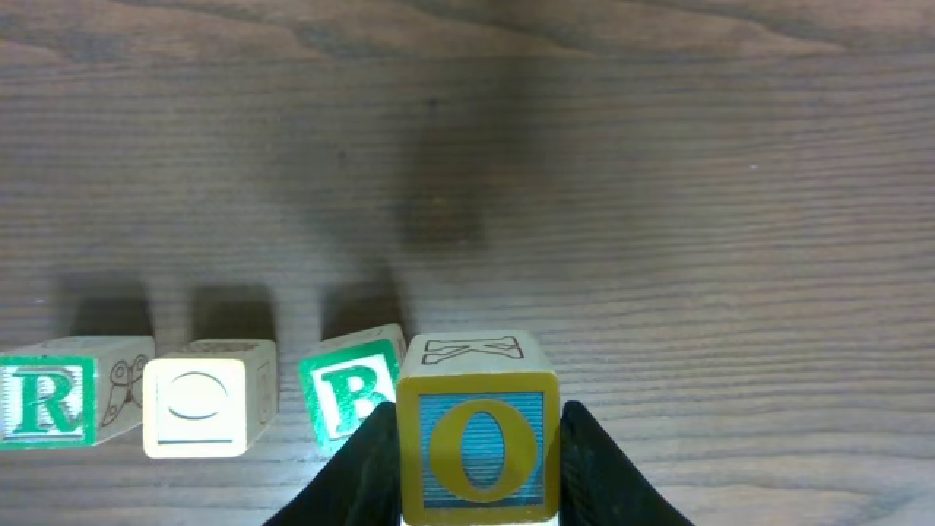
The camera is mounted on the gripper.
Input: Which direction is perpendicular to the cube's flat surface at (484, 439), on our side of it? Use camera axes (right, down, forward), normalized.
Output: [-0.02, -0.08, -1.00]
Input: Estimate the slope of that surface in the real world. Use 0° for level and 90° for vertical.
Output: 8 degrees
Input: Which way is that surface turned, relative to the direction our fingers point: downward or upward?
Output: upward
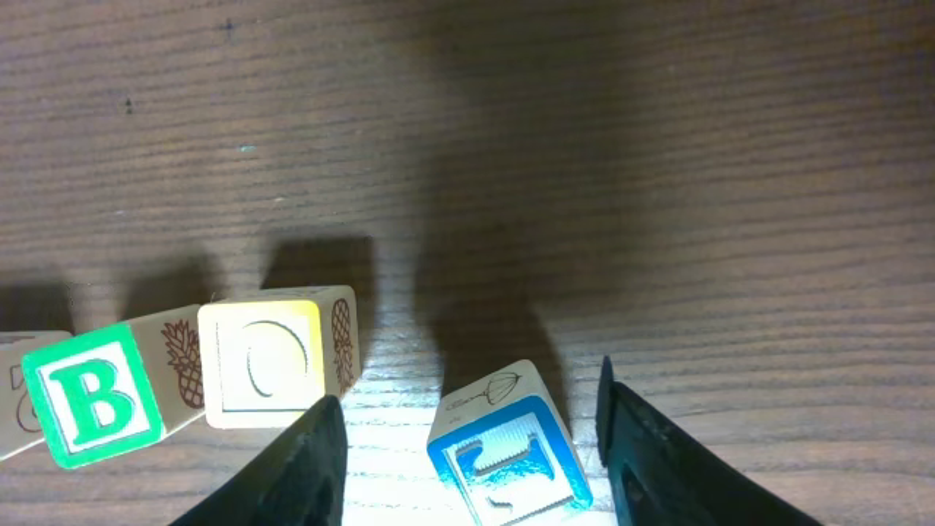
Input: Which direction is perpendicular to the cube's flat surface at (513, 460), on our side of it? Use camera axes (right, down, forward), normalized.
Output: [-0.06, 0.08, -1.00]
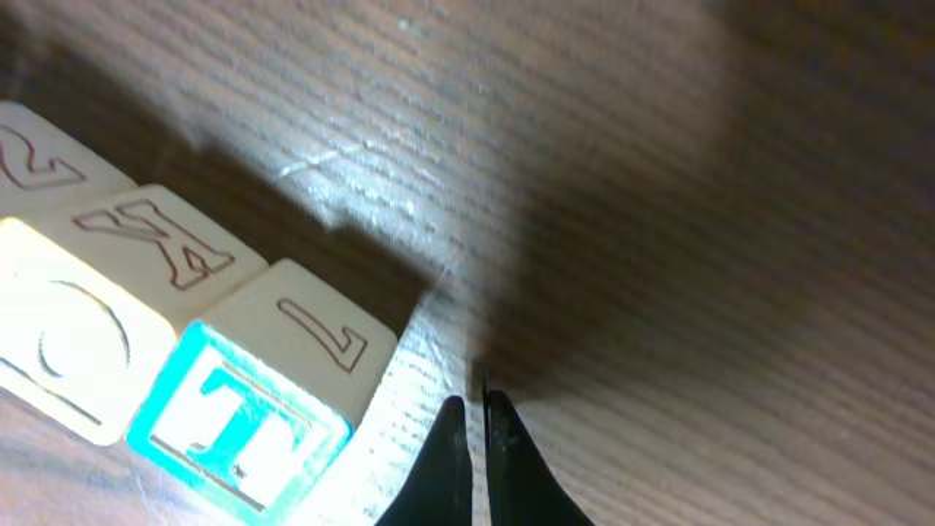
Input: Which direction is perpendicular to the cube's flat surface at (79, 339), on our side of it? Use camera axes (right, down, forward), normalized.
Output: [-0.09, 0.29, -0.95]
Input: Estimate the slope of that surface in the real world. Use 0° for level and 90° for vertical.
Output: 1 degree
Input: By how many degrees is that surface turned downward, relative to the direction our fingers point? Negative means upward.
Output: -8
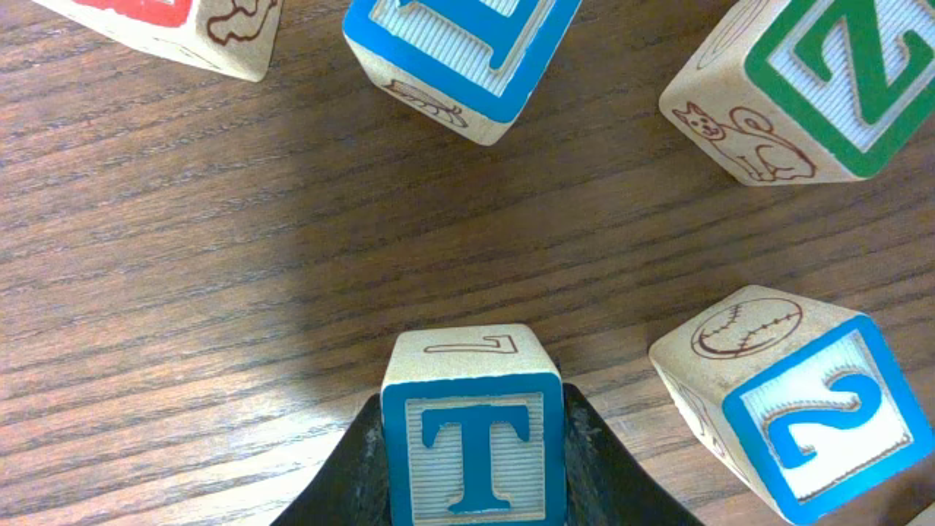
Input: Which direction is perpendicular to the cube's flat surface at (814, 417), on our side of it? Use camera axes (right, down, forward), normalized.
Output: [0.05, 0.11, -0.99]
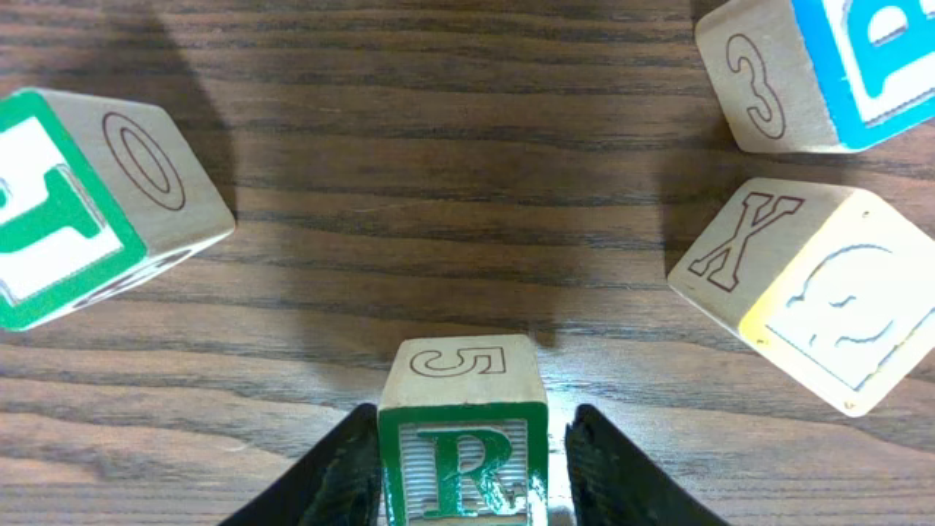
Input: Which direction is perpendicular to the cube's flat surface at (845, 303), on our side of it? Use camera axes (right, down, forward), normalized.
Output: [0.00, 0.22, -0.98]
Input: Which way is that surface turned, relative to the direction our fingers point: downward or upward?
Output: upward
